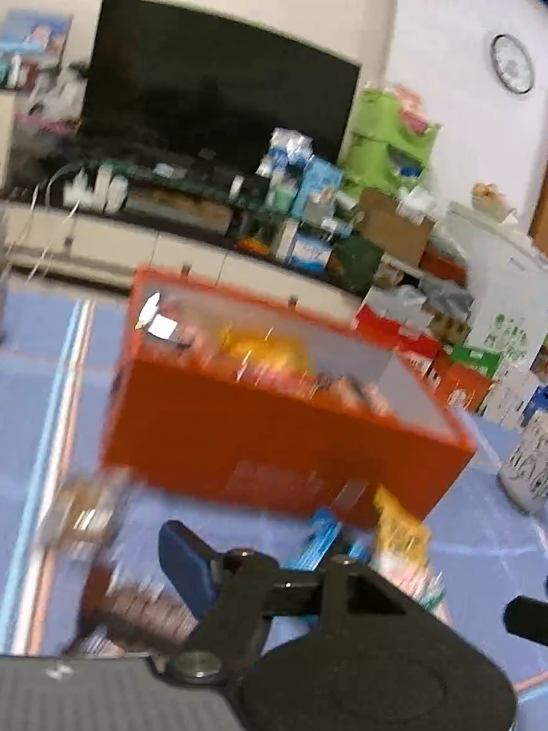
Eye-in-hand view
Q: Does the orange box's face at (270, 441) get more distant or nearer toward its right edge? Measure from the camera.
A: more distant
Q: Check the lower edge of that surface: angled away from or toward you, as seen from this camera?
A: away
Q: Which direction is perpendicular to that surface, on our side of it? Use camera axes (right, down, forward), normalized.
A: (0.22, 0.49, -0.84)
